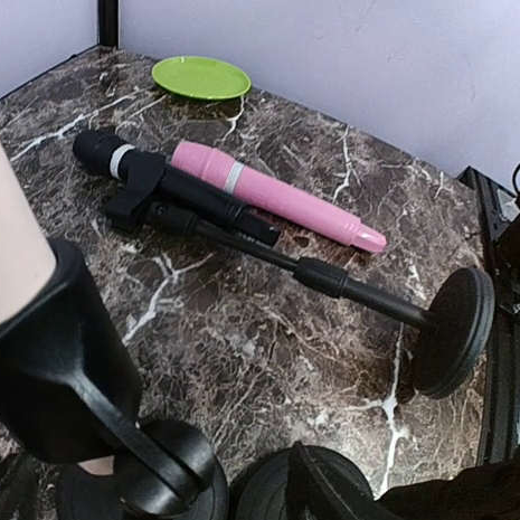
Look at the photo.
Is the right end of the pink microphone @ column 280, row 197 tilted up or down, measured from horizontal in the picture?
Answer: down
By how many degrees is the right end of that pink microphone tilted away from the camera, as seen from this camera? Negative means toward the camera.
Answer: 5
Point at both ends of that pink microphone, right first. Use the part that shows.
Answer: column 383, row 249 and column 174, row 151
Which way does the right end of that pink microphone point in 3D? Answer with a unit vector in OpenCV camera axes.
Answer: x=0.90, y=0.42, z=0.09
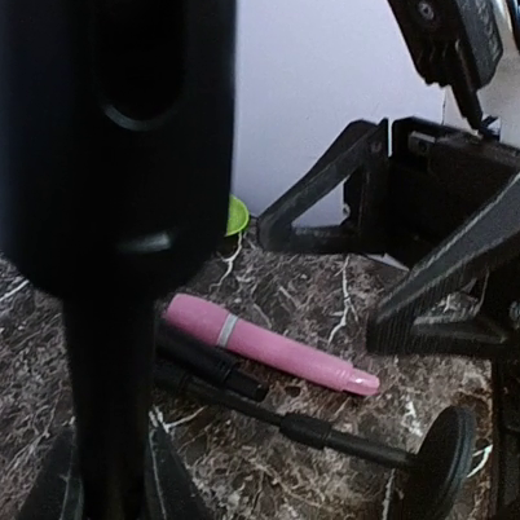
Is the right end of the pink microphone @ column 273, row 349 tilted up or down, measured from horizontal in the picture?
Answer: down
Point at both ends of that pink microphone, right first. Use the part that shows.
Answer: column 378, row 390 and column 169, row 305
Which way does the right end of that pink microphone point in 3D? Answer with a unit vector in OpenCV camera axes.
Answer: x=0.93, y=0.36, z=-0.04
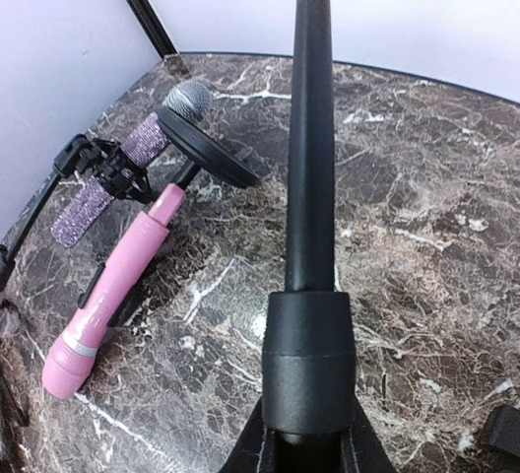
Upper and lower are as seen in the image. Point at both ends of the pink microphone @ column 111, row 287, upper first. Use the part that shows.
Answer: column 180, row 188 and column 52, row 394
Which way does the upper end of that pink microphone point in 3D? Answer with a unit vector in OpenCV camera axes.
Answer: x=0.58, y=-0.81, z=0.10
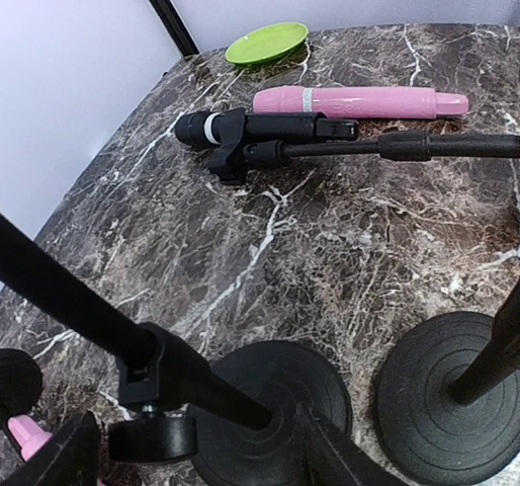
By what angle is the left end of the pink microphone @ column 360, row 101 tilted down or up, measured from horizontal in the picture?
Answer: up by 2 degrees
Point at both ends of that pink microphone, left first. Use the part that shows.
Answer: column 252, row 102 and column 467, row 109
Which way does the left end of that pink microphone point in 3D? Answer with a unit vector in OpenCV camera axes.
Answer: x=-0.93, y=-0.12, z=0.35
